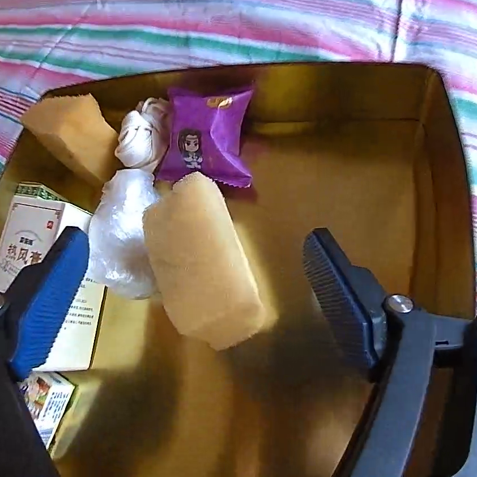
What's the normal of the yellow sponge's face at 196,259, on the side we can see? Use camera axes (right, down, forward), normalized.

x=-0.31, y=-0.22, z=-0.93

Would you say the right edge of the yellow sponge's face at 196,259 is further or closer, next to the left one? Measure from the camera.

Closer.

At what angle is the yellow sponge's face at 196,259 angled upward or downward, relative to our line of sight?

11 deg upward.

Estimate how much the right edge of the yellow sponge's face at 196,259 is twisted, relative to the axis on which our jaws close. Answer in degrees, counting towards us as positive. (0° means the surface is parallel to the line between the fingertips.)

25

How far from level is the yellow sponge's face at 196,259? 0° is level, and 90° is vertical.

5 deg.

